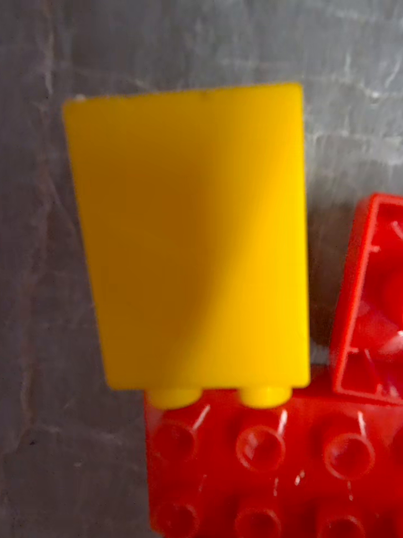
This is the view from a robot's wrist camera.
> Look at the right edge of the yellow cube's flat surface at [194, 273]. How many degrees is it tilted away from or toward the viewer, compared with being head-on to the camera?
toward by 15°
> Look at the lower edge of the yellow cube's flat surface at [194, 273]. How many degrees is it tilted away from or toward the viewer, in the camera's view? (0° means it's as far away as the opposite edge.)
away by 8°
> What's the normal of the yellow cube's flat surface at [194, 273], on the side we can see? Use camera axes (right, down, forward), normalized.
[-0.24, 0.13, -0.96]
